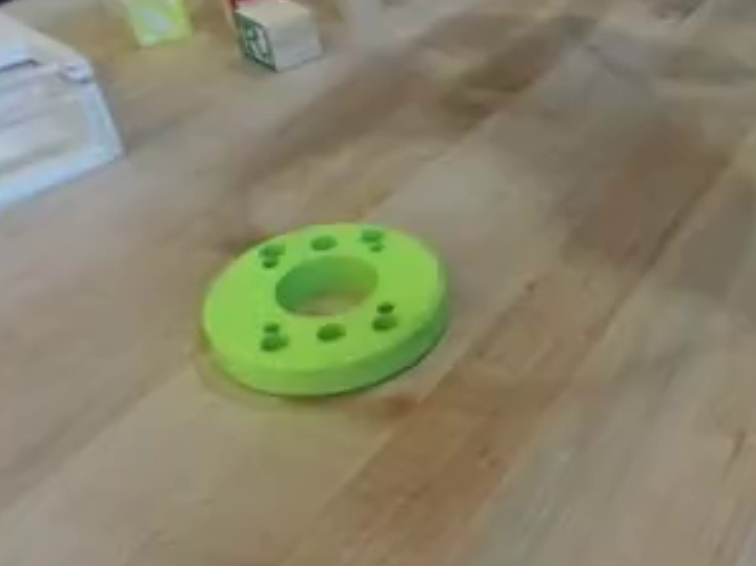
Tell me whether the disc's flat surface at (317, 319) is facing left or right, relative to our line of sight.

Left

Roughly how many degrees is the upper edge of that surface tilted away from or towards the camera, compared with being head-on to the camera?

Away by 48°

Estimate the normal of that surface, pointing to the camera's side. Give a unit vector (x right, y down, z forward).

x=-0.15, y=-0.75, z=-0.64

